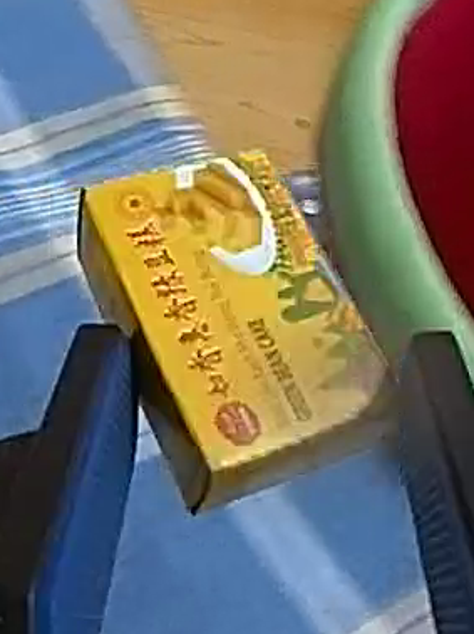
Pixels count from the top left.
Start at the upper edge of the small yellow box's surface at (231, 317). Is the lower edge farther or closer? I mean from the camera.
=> closer
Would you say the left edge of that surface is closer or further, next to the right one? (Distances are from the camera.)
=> closer
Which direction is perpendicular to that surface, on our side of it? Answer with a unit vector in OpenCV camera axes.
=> [0.19, -0.44, -0.88]
